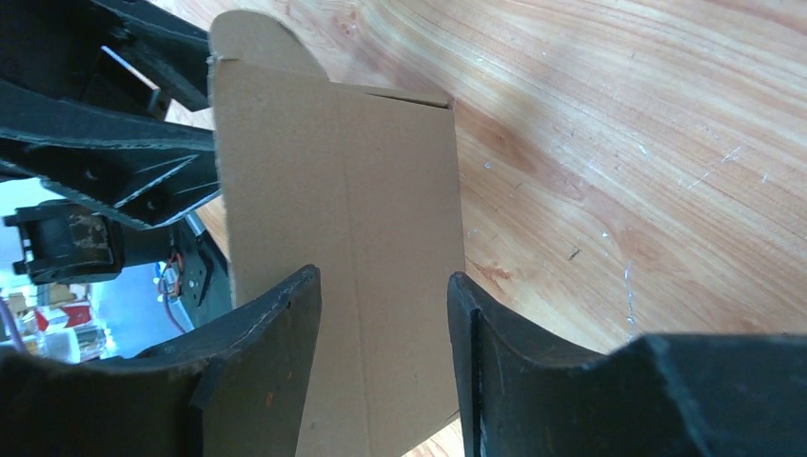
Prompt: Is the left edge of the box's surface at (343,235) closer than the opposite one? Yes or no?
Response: yes

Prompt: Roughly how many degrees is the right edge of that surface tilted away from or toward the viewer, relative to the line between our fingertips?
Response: away from the viewer by 50 degrees

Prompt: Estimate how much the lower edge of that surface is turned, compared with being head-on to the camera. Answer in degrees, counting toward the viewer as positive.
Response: 0

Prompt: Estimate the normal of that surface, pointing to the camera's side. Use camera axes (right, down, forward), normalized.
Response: (0.76, -0.01, -0.65)

